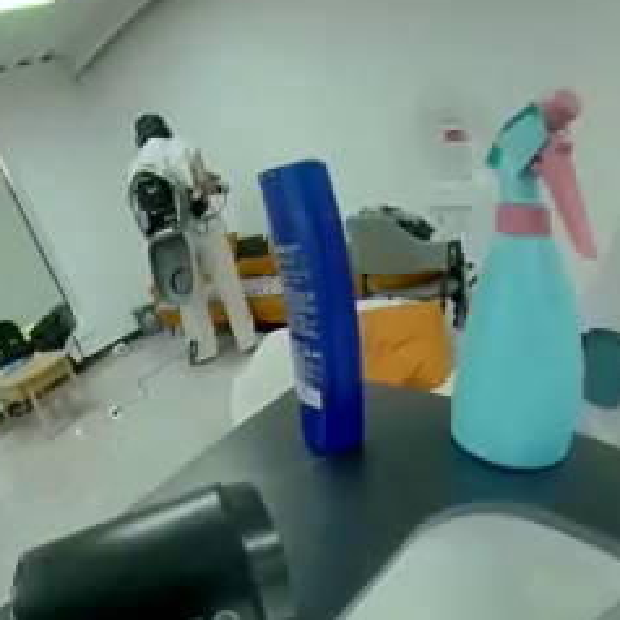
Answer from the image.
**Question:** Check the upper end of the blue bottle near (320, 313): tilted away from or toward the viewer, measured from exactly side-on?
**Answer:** toward the viewer

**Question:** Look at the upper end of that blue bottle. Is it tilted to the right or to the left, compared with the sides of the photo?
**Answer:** to the left

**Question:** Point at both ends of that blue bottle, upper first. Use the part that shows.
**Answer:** (286, 163) and (337, 455)

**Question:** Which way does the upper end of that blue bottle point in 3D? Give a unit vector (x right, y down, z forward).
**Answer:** [-0.18, -0.96, -0.23]

